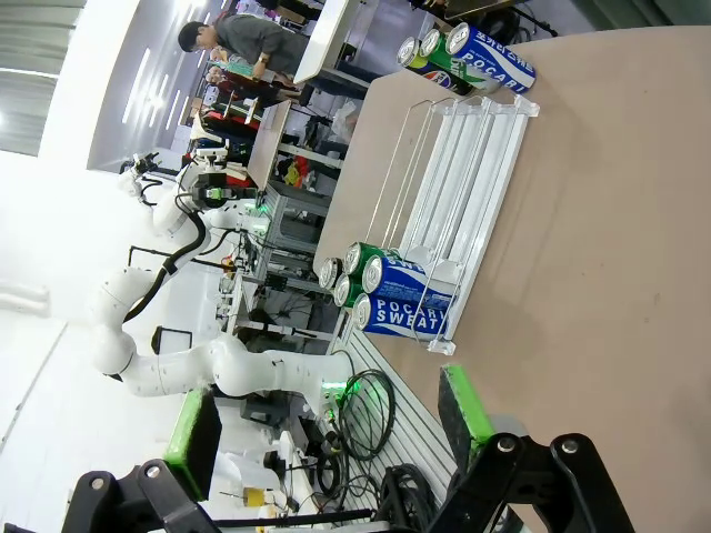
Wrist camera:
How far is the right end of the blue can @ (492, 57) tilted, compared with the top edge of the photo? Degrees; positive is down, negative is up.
31
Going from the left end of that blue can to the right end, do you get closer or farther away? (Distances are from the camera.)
farther away
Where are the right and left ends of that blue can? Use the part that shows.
(533, 84) and (450, 33)
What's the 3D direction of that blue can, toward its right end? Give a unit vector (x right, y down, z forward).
(0.90, 0.21, 0.39)
